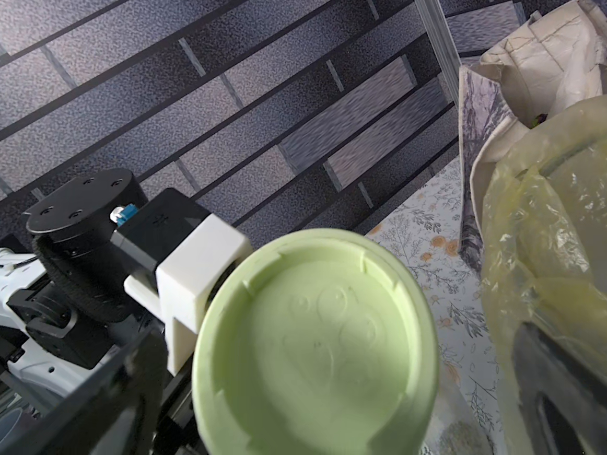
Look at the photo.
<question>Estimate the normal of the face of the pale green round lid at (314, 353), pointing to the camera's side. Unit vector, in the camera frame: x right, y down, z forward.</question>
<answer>(-0.15, -0.35, -0.92)</answer>
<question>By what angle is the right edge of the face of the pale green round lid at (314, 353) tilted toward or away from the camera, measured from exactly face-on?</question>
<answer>7° toward</answer>
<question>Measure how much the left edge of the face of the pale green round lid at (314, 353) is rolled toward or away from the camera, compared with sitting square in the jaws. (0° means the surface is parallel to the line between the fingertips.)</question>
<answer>4° away</answer>
